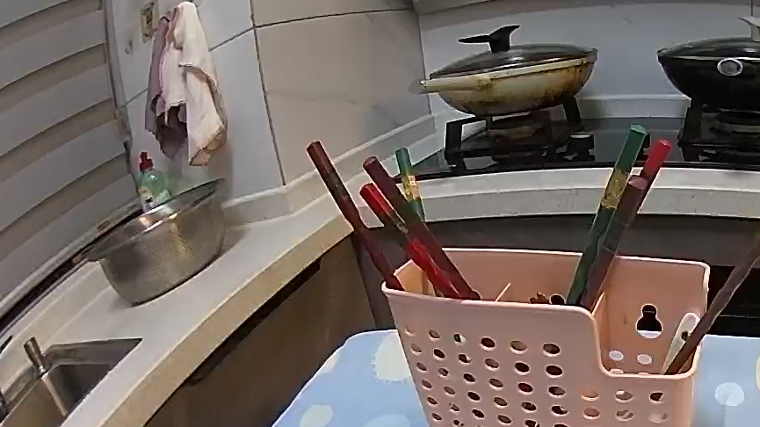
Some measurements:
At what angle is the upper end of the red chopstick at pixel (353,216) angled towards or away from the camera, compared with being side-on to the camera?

4° towards the camera

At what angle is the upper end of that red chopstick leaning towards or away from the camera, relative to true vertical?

11° away from the camera

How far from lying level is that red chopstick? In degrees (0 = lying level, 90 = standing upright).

70°

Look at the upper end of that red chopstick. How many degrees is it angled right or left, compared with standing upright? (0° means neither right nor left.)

17° left

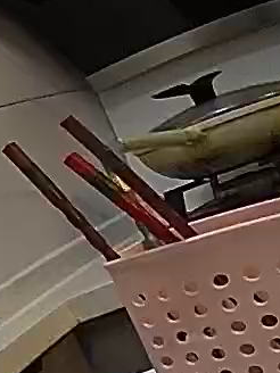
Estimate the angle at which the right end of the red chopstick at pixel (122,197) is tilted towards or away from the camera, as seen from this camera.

6° towards the camera

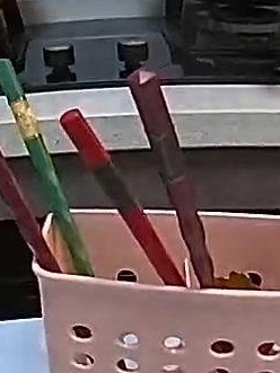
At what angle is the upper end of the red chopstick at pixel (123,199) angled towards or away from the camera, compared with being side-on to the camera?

28° towards the camera

